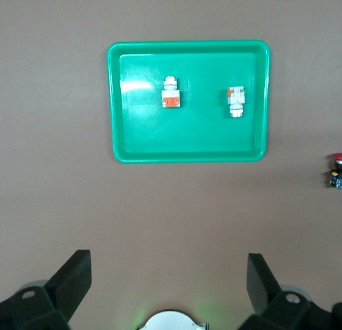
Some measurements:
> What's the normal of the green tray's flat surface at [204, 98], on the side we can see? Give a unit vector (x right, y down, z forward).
x=-0.05, y=0.21, z=-0.98
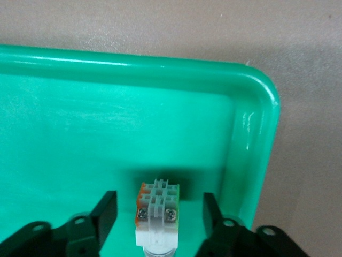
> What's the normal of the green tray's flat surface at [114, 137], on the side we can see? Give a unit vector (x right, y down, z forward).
x=-0.09, y=0.31, z=-0.95
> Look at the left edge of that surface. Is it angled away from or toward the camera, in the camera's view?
Away.
